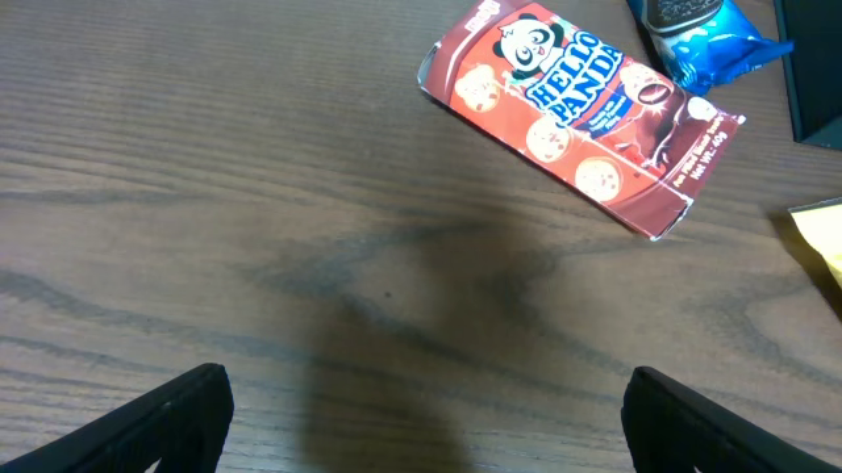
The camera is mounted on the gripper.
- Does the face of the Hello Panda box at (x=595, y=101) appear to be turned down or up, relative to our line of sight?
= Up
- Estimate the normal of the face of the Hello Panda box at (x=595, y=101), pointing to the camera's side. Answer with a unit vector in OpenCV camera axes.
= (-0.04, -0.25, -0.97)
